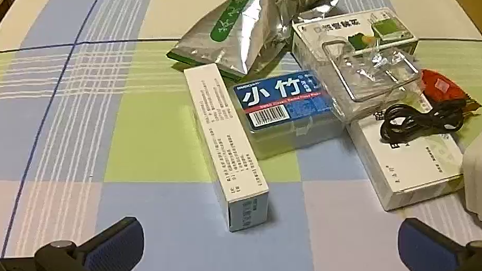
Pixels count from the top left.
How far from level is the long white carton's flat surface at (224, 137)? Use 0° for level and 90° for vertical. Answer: 2°.
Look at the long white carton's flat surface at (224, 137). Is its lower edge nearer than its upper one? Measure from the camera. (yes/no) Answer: Yes.
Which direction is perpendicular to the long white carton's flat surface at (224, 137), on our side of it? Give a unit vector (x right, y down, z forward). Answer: [-0.04, -0.64, -0.76]
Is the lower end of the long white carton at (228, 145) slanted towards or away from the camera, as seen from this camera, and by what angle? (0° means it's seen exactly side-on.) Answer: Towards by 39°.
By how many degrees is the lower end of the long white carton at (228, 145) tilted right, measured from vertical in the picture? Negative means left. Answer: 20
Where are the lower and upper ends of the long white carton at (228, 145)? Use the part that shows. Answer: (258, 225) and (199, 65)
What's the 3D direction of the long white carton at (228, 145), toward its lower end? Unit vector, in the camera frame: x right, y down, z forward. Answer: [0.30, 0.74, -0.61]
